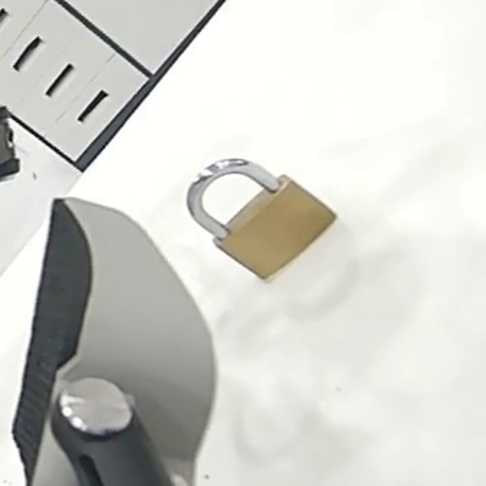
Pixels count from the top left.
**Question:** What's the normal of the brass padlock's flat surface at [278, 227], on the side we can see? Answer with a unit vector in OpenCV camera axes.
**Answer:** [0.25, 0.49, -0.83]

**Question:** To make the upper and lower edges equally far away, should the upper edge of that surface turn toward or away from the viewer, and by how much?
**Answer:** Turn it 30° away from the viewer.

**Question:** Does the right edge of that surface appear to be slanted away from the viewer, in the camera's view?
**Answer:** Yes.

